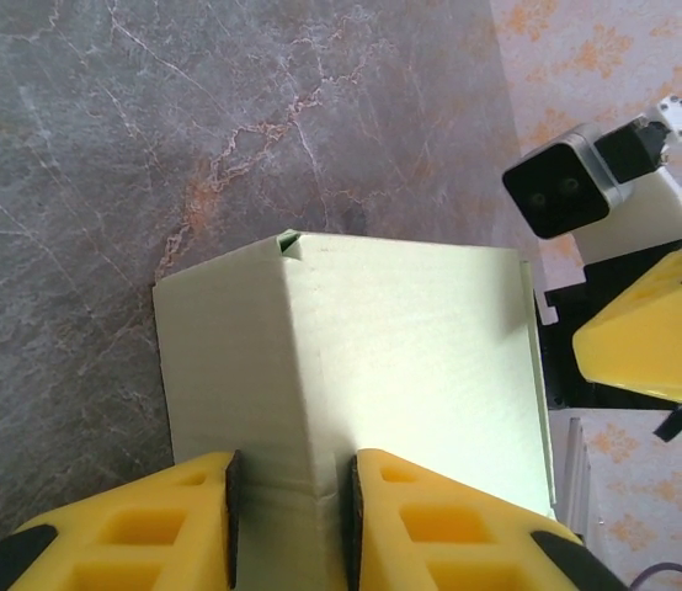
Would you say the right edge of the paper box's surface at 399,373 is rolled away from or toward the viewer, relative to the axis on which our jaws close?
away
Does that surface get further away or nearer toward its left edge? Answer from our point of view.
nearer
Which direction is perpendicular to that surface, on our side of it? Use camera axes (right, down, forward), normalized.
x=0.82, y=-0.13, z=-0.56
